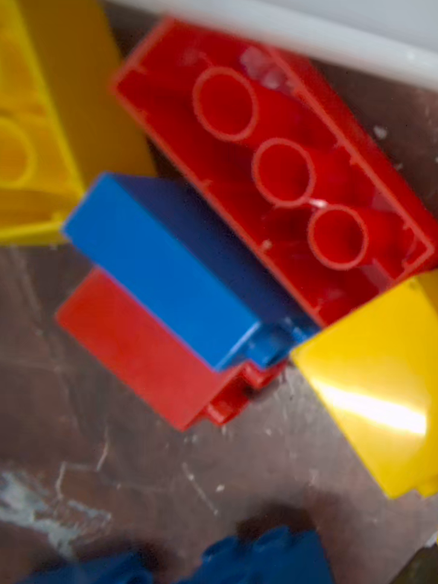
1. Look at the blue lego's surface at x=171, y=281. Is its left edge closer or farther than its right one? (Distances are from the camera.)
Farther
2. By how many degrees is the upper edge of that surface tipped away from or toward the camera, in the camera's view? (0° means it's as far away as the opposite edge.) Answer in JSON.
{"direction": "toward", "degrees": 11}
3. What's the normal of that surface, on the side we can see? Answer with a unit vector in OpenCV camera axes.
[-0.62, 0.16, -0.77]
